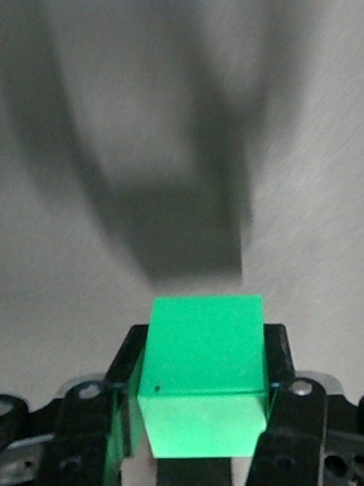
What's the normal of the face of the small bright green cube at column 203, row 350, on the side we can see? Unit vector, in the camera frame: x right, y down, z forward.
x=-0.11, y=-0.78, z=-0.62

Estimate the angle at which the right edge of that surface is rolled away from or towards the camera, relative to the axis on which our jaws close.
1 degree towards the camera

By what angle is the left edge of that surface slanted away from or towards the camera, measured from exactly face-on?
7 degrees away from the camera

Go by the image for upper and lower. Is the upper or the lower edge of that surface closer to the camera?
The lower edge

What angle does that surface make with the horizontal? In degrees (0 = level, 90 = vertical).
88 degrees

